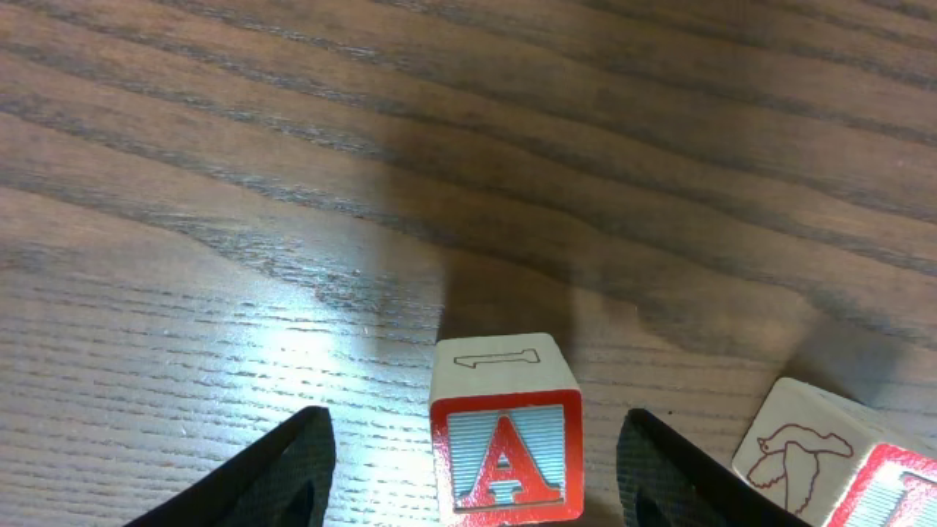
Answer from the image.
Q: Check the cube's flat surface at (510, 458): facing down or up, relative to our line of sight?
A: Down.
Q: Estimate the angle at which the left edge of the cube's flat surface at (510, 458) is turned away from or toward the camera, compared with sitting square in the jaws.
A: Toward by 2°.
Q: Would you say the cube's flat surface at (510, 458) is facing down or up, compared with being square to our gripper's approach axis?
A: Up.
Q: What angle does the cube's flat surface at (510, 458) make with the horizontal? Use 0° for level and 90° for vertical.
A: 1°.
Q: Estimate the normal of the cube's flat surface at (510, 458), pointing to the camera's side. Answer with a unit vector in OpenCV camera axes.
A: [0.03, 0.20, -0.98]
